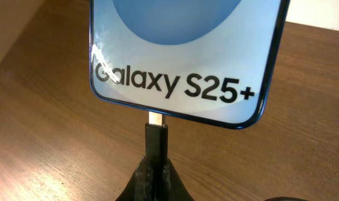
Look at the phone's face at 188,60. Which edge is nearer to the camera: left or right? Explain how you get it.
Normal (right, down, forward): [-0.29, 0.19, -0.94]
Result: The right edge.
